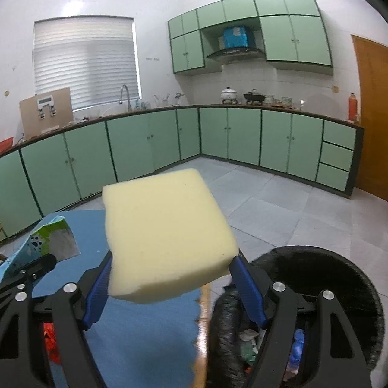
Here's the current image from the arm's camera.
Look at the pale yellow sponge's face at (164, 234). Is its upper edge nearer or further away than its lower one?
Further away
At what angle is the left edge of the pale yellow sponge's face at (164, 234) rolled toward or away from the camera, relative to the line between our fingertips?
2 degrees away
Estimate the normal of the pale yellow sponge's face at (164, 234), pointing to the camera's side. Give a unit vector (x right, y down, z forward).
[0.04, -0.65, -0.76]
